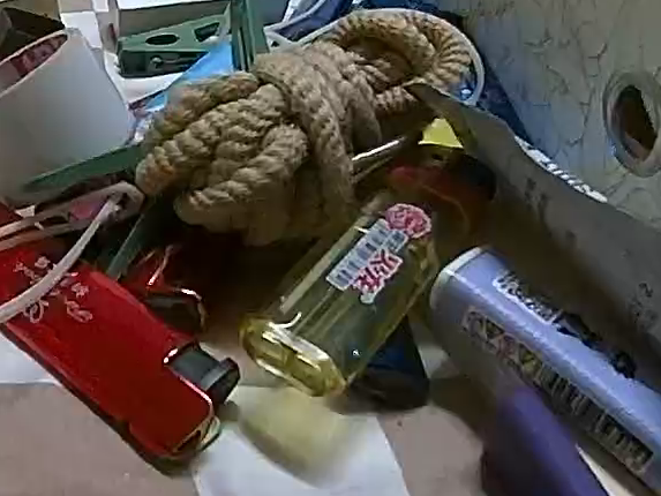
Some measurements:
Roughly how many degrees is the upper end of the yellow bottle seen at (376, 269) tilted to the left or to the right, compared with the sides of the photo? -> To the right by 40 degrees.
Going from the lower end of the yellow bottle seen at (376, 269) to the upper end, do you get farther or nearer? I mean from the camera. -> Farther.
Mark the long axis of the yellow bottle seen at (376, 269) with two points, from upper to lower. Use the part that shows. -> (470, 154) and (279, 382)
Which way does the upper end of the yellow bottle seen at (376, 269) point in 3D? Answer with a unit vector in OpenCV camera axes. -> [0.51, -0.54, 0.67]
